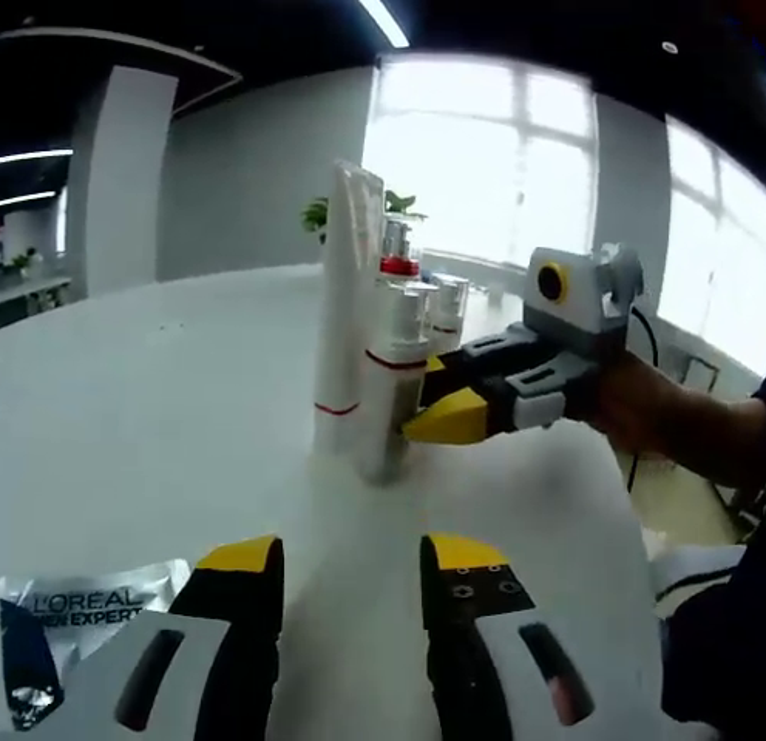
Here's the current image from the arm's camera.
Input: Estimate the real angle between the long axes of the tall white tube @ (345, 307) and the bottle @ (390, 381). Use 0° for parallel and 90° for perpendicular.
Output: 5 degrees.
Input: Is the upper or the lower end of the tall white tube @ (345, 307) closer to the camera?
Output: The upper end.
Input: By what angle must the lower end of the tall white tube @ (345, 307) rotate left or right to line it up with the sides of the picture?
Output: Turn it 6 degrees right.
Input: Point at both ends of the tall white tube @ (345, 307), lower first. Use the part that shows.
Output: (330, 453) and (361, 164)
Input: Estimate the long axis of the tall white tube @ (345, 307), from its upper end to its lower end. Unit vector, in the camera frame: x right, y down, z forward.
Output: x=-0.15, y=0.93, z=0.34
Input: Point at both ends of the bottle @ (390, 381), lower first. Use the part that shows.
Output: (372, 482) and (406, 280)
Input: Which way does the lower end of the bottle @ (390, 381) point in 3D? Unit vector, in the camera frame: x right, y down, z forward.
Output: x=-0.15, y=0.95, z=0.26
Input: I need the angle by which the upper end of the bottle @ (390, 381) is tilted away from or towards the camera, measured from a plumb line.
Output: 7 degrees away from the camera.
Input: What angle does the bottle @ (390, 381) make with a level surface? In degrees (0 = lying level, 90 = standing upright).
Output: 83 degrees.
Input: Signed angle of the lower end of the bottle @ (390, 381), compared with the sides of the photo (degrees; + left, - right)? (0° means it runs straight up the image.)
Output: 9
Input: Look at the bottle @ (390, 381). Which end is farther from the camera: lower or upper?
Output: The lower end.
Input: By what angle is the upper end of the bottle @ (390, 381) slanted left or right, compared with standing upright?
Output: 0 degrees.
